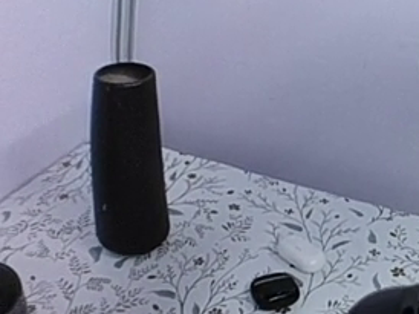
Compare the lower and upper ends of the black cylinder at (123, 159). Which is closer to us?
upper

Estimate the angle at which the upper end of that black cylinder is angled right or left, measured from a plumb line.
1 degree left

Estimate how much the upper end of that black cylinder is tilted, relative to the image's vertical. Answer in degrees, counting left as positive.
5

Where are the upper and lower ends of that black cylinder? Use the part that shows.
(119, 63) and (135, 255)

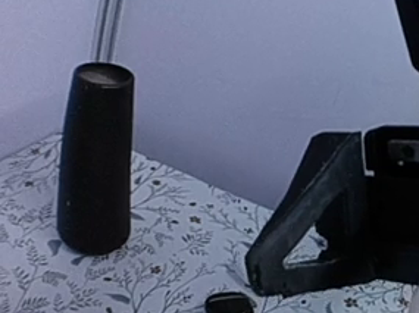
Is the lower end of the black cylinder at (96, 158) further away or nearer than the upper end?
further away

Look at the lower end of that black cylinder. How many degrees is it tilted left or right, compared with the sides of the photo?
4 degrees left

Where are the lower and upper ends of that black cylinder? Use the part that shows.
(93, 254) and (106, 63)

